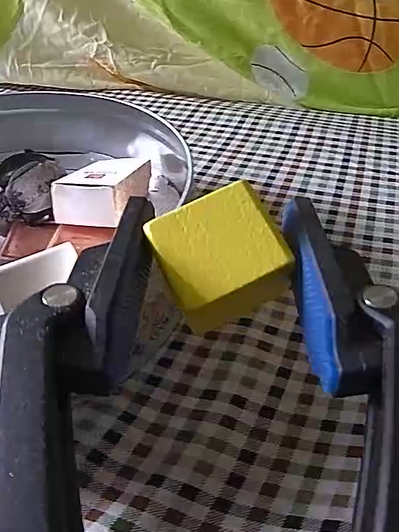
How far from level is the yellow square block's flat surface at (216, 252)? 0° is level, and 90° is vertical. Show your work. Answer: Normal (right, down, forward): x=-0.15, y=-0.25, z=-0.96
Up: x=-0.01, y=-0.75, z=-0.67
Result: 35°
